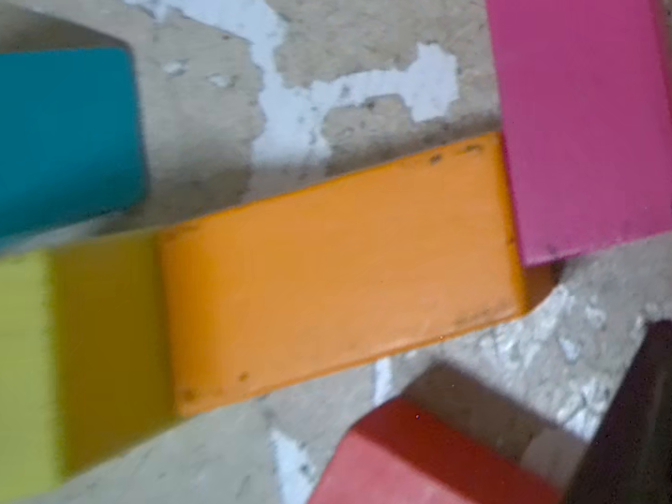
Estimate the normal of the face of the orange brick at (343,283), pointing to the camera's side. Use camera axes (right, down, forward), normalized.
x=-0.53, y=0.12, z=-0.84

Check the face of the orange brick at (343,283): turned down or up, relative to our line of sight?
down

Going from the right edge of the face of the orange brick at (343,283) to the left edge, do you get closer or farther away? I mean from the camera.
farther away

